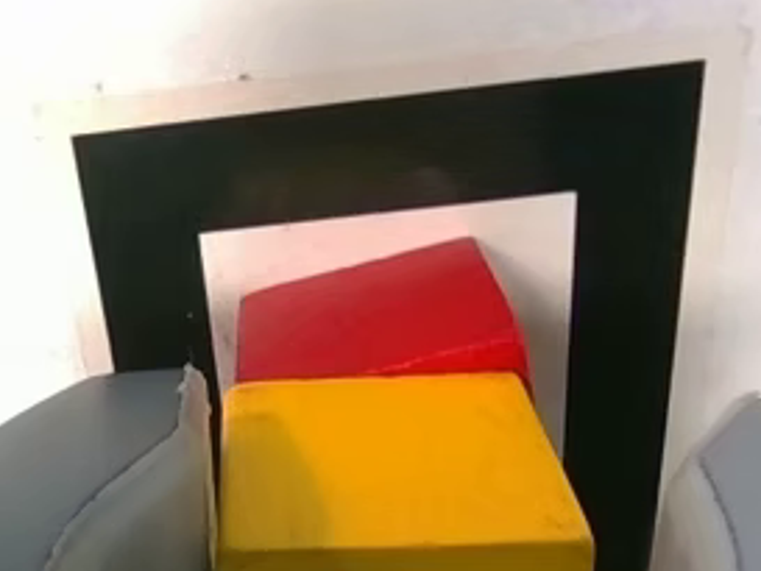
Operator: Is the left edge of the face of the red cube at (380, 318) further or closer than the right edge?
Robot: further
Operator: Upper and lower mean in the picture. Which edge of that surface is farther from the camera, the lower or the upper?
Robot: upper
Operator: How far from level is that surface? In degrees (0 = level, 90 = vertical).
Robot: 89°
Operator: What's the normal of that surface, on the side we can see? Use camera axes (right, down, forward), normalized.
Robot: [-0.16, -0.92, -0.37]
